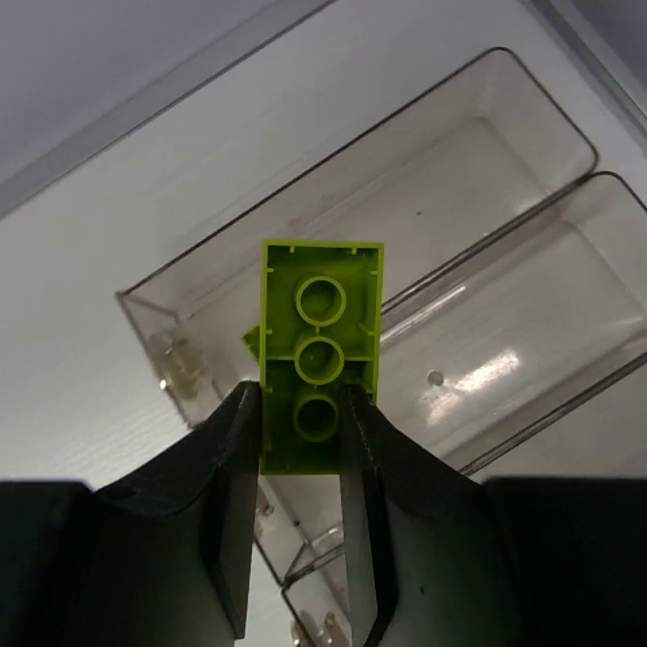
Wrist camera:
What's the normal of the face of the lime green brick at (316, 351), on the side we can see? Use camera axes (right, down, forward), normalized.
[0.16, 0.03, -0.99]
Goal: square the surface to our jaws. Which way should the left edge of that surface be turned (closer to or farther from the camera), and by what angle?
Turn it farther from the camera by 8 degrees.
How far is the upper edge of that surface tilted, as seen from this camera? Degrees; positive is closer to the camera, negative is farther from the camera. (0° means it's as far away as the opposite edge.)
5
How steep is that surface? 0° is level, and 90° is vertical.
19 degrees.
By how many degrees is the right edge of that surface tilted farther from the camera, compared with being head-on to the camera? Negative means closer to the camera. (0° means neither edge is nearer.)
8
